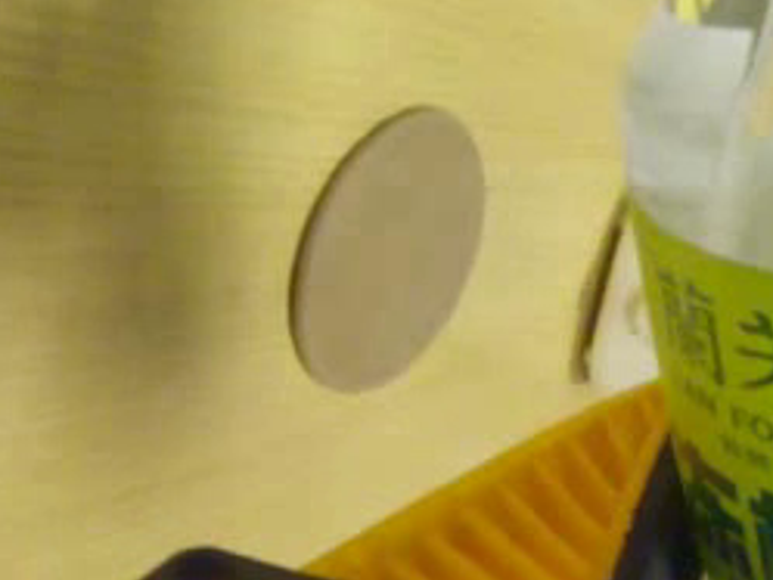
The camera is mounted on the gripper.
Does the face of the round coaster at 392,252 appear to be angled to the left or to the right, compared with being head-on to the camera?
Right
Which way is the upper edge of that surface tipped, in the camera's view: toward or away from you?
Toward
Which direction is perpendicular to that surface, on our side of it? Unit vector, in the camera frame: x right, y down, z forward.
[0.83, 0.34, -0.44]
